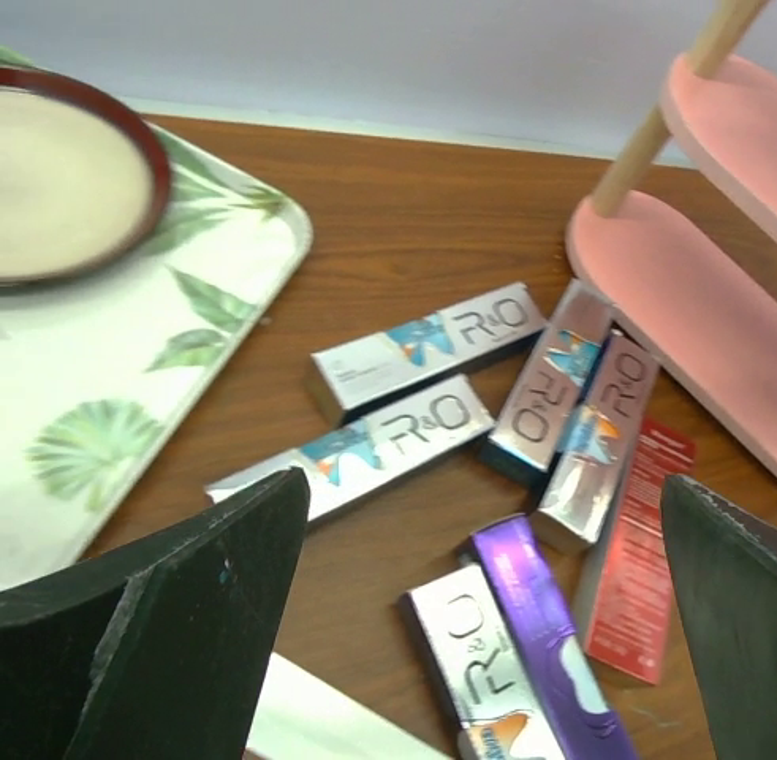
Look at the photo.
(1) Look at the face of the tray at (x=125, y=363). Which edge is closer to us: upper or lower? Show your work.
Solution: Normal (right, down, forward): x=0.22, y=-0.46, z=-0.86
Result: The lower edge
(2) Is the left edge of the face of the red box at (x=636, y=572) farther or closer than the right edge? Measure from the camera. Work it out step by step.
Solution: Normal (right, down, forward): x=0.19, y=-0.47, z=-0.86
Result: Closer
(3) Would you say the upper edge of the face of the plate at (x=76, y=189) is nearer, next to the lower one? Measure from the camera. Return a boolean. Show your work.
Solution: Normal (right, down, forward): x=0.19, y=-0.46, z=-0.87
Result: False
